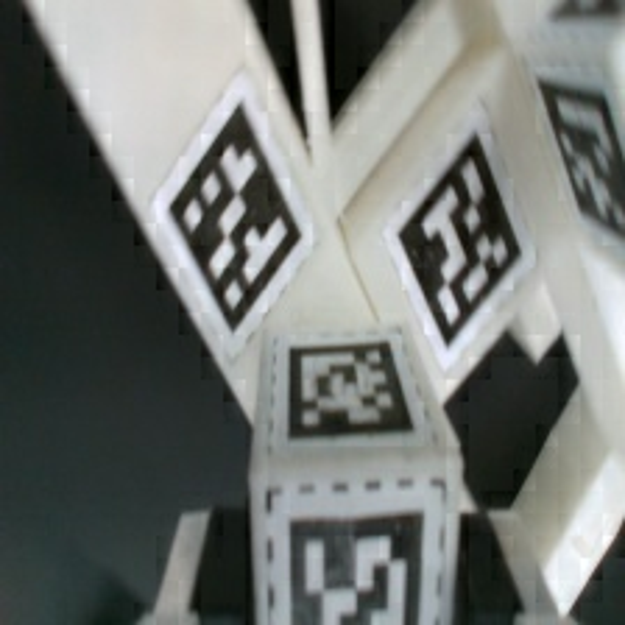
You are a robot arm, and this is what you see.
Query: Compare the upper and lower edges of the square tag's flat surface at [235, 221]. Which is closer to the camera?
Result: Upper.
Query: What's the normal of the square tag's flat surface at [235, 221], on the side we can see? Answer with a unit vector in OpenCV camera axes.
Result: (0.06, 0.33, -0.94)
